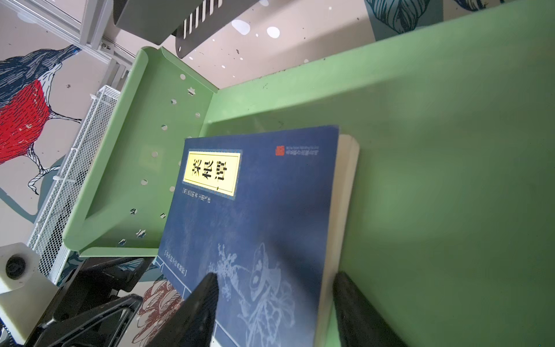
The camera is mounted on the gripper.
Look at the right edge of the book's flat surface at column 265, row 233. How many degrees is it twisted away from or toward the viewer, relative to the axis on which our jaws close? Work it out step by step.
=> Normal (right, down, forward): (-0.64, -0.17, -0.75)
Line between the fingertips: (1.00, 0.00, 0.02)
Result: 40 deg toward the viewer
